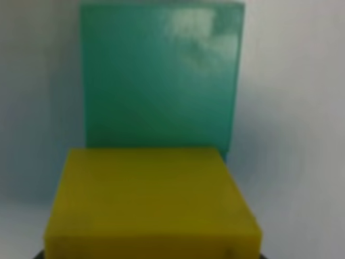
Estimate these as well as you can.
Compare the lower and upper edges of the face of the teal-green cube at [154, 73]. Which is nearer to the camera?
upper
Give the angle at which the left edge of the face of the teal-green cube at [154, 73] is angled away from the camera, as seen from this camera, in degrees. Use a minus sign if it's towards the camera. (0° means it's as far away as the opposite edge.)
-3
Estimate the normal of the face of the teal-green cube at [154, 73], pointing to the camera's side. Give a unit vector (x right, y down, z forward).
(0.09, 0.33, -0.94)
